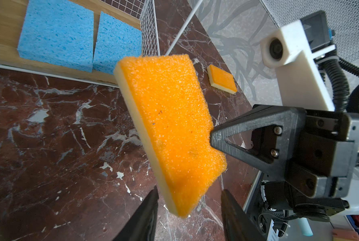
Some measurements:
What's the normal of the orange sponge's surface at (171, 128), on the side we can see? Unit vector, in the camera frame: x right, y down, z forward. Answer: x=0.58, y=-0.18, z=-0.80
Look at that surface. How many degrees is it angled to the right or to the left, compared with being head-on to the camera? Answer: To the right by 32 degrees.
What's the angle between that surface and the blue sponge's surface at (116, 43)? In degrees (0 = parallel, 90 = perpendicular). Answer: 13 degrees.
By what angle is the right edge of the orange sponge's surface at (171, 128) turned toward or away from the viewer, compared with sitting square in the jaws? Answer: Away from the viewer by 39 degrees.
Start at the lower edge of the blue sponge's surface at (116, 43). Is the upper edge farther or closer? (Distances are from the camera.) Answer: Farther.
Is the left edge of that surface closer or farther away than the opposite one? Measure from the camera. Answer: Closer.
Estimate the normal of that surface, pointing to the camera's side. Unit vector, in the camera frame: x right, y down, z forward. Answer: x=0.51, y=-0.39, z=-0.77
